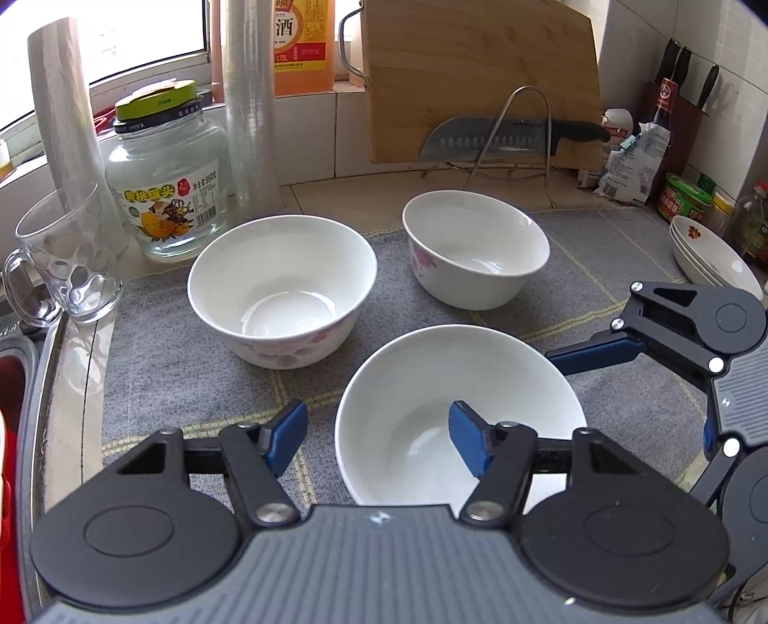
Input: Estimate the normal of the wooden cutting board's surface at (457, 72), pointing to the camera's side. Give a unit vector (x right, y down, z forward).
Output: (0.38, 0.36, -0.86)
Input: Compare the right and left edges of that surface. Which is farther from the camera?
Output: right
